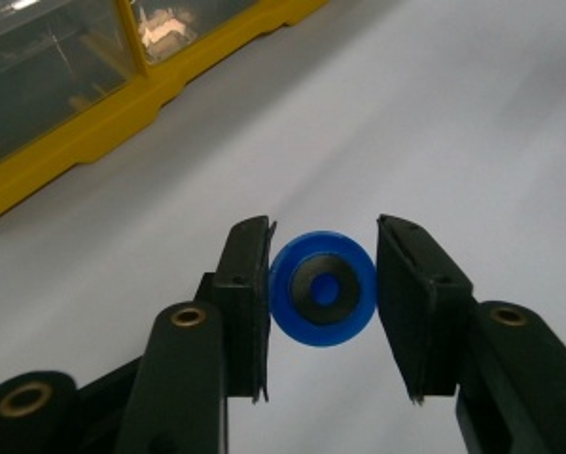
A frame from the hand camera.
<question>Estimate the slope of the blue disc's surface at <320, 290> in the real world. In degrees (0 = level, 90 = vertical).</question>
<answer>31°</answer>
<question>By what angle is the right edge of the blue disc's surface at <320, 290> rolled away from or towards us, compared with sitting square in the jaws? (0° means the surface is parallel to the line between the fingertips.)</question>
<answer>5° away from us</answer>
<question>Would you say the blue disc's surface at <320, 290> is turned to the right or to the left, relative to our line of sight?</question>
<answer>to the right</answer>
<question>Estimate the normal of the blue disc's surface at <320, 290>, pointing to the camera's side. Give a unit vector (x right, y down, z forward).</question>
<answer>[0.08, 0.04, -1.00]</answer>
